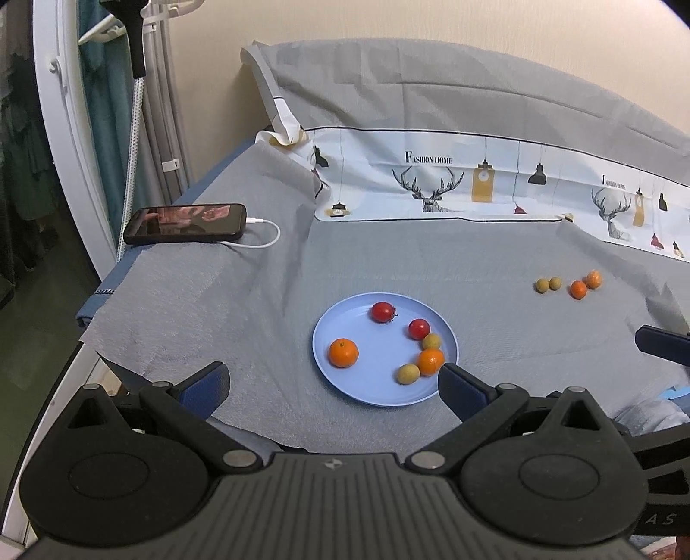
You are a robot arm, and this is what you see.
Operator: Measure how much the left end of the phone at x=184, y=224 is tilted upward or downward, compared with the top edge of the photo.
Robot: down by 4°
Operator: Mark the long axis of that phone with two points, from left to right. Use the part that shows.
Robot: x=123, y=229 and x=247, y=221
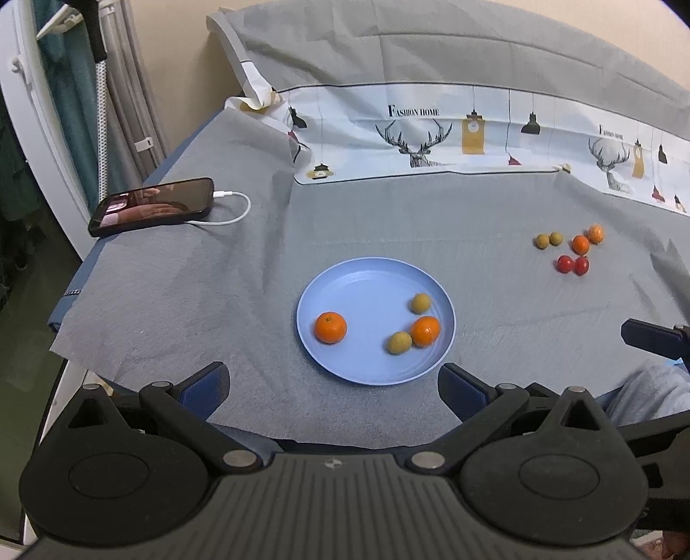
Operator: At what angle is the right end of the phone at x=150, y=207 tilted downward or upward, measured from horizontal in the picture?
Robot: up by 12°
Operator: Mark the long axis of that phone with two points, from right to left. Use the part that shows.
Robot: x=215, y=195 and x=87, y=223
